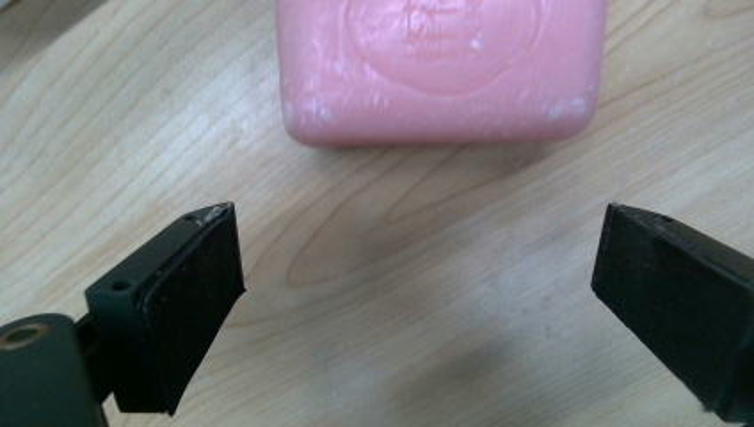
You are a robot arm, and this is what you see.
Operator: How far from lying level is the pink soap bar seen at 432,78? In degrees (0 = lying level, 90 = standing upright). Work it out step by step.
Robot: Ends: left 280,84; right 600,72
Axis, right to left (right, down, forward): x=-1.00, y=0.03, z=0.04
Up: x=-0.04, y=0.18, z=-0.98
Result: 1 deg
